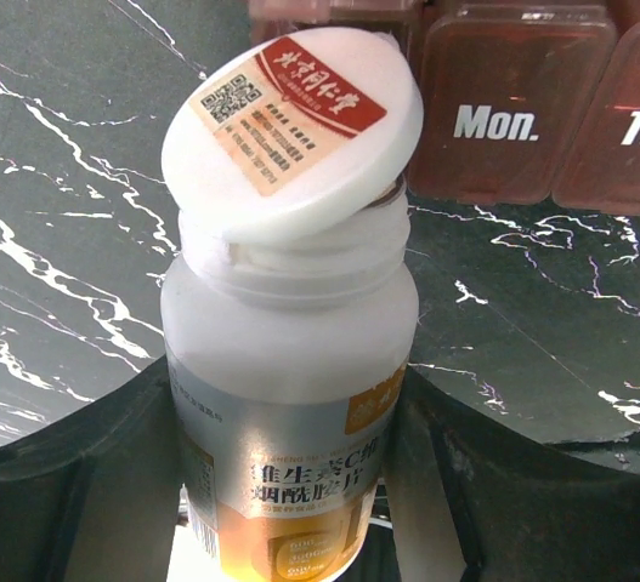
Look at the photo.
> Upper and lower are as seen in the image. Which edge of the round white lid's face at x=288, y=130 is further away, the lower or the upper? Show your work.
Normal (right, down, forward): [-0.20, -0.47, -0.86]
Result: Upper
